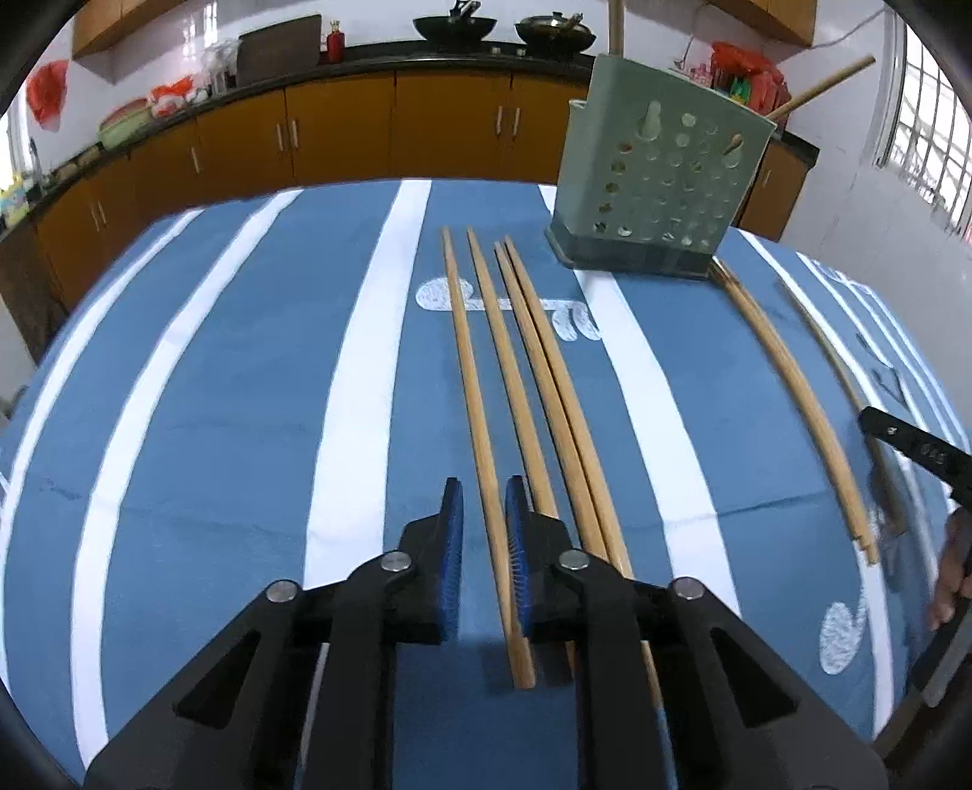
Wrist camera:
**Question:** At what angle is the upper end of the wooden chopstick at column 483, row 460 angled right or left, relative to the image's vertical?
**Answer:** Left by 10 degrees

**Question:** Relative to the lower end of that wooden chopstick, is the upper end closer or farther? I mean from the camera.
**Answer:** Farther

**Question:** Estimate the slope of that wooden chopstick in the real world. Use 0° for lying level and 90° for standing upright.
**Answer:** 0 degrees

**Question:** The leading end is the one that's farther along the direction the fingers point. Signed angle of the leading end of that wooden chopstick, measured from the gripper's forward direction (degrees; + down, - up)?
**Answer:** -37

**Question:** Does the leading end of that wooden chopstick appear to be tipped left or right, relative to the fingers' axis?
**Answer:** Left

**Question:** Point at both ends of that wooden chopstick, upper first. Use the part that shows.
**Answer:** column 445, row 227 and column 523, row 689

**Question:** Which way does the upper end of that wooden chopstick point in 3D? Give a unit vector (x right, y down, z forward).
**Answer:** [-0.15, -0.78, 0.60]

